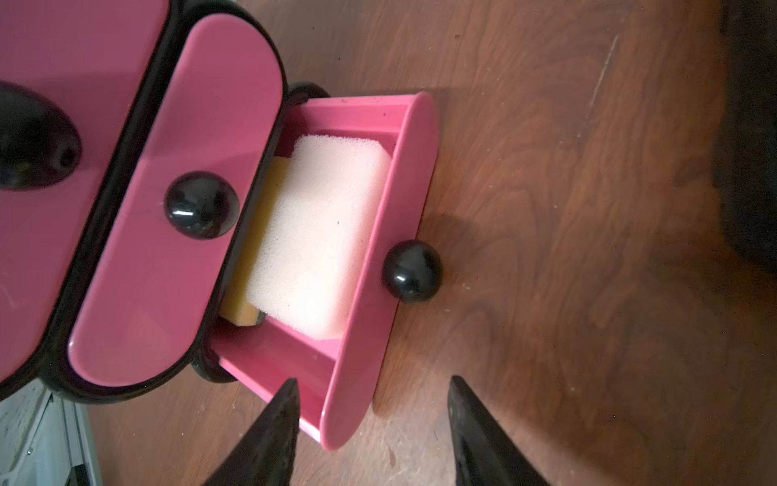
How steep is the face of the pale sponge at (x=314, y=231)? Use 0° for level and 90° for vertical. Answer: 7°
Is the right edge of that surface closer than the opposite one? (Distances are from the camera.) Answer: Yes
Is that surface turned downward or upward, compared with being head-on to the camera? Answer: Upward
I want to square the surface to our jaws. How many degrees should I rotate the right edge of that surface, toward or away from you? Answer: Turn it 25° away from me
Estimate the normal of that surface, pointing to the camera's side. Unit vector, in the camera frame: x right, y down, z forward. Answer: [-0.38, -0.21, -0.90]
